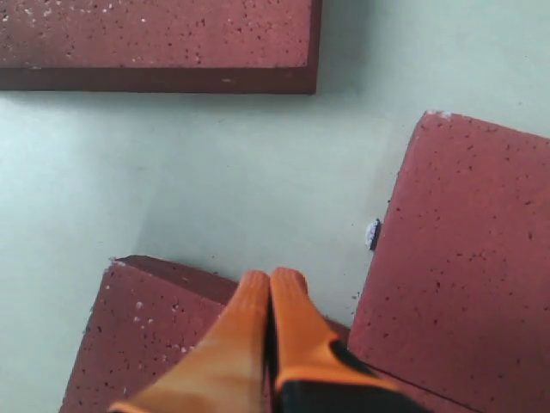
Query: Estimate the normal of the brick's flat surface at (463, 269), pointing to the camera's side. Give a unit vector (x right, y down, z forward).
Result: [-0.20, 0.00, -0.98]
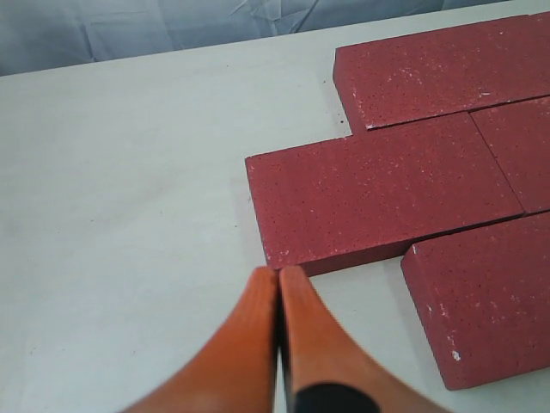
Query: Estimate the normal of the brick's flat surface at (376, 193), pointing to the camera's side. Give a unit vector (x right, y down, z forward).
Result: [-0.03, -0.44, -0.90]
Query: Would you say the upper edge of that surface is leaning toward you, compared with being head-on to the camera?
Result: no
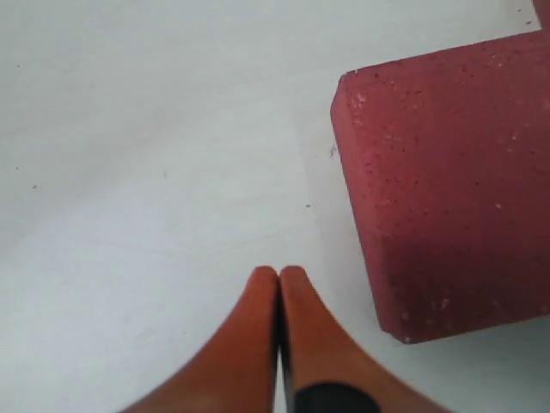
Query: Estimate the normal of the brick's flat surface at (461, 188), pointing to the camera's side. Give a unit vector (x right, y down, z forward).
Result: [-0.02, -0.15, -0.99]
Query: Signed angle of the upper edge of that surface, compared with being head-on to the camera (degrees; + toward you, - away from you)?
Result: -12
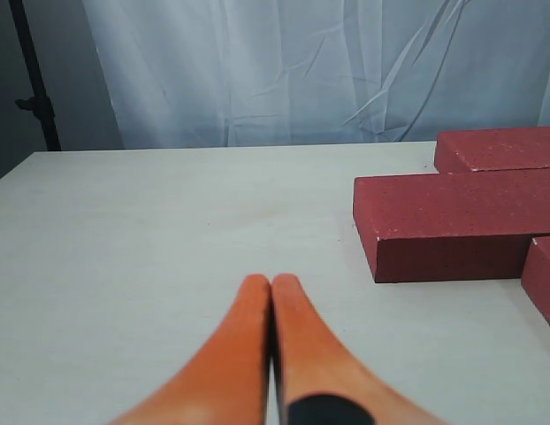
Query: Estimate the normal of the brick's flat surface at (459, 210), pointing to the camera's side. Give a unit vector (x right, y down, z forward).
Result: [-0.04, -0.85, -0.52]
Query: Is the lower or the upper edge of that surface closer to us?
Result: the lower edge
